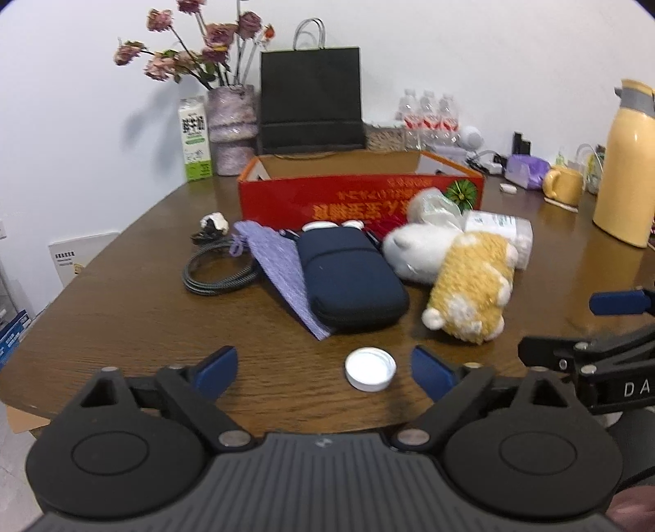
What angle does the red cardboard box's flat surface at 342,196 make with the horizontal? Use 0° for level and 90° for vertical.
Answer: 88 degrees.
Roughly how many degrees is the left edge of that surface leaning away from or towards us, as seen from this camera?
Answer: 10 degrees towards us.
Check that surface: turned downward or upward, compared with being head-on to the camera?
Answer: Downward.
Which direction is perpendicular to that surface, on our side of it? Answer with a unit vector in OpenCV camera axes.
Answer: (0.12, 0.51, -0.85)
